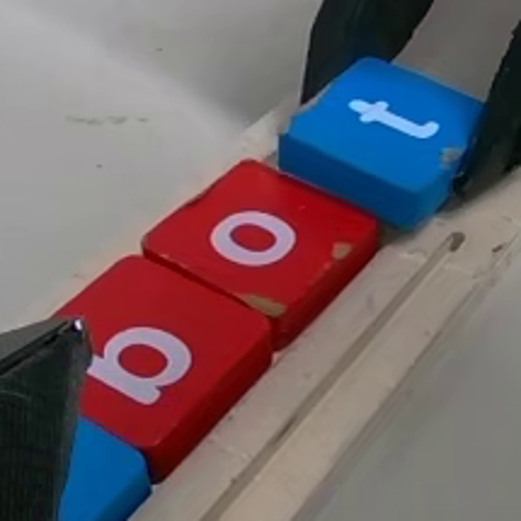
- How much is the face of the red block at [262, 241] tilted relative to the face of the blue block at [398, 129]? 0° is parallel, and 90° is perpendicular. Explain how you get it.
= Normal (right, down, forward): x=0.00, y=-0.74, z=-0.68
Other normal: x=-0.03, y=-0.67, z=-0.74
Result: 6°
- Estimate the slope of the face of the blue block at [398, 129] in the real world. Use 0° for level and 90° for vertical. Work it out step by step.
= Normal (right, down, forward): x=-0.03, y=-0.67, z=-0.74
Up: x=-0.04, y=-0.75, z=-0.66
Result: 7°
